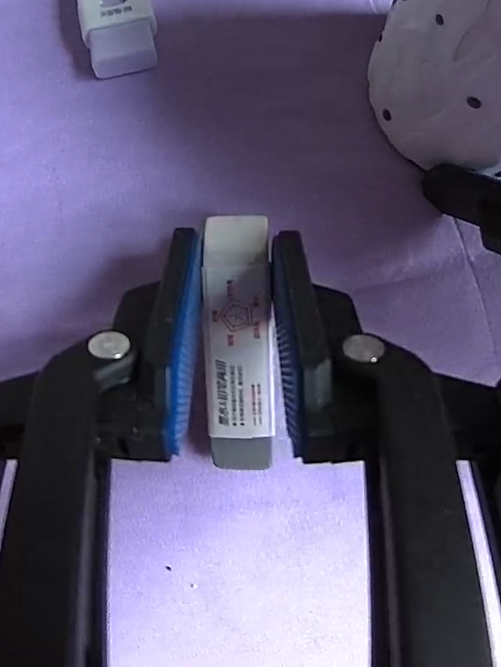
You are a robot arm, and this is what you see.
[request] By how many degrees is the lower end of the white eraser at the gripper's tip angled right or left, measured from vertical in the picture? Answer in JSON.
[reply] {"direction": "right", "degrees": 1}
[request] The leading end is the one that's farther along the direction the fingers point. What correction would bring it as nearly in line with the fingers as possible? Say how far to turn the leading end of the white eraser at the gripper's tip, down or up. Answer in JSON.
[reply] {"turn": "down", "degrees": 54}
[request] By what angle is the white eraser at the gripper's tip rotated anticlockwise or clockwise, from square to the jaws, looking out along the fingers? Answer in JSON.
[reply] {"direction": "anticlockwise", "degrees": 1}
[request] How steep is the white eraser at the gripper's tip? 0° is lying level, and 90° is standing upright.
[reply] 6 deg
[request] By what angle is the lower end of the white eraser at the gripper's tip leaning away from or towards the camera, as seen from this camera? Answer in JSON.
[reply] {"direction": "away", "degrees": 4}
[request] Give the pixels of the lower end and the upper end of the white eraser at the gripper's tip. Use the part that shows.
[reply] (x=240, y=470) and (x=237, y=215)
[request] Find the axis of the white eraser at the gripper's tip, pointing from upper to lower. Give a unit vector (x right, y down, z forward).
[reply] x=0.01, y=1.00, z=0.05
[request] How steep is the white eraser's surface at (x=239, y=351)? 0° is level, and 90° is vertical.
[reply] 6 deg
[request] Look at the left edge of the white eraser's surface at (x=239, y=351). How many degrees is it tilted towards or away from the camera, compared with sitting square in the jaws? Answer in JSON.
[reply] {"direction": "towards", "degrees": 2}
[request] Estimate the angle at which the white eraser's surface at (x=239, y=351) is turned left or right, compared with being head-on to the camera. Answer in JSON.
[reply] {"direction": "right", "degrees": 2}
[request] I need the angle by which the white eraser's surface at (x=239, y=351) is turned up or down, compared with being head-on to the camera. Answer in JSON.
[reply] {"direction": "down", "degrees": 5}
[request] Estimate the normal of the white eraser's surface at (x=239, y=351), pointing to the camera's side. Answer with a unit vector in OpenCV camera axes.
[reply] x=0.06, y=0.05, z=-1.00
